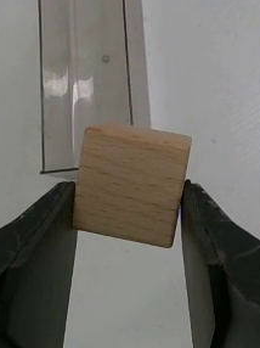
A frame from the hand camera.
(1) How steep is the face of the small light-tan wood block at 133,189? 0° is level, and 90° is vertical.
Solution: 17 degrees
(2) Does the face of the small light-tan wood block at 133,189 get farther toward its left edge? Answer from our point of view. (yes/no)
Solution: Yes
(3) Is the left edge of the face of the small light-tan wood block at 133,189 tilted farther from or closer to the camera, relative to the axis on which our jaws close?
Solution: Farther
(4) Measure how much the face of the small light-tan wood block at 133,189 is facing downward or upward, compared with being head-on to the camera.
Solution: 13 degrees down
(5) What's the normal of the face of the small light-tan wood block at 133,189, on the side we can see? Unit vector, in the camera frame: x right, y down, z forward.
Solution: (-0.19, 0.19, -0.96)
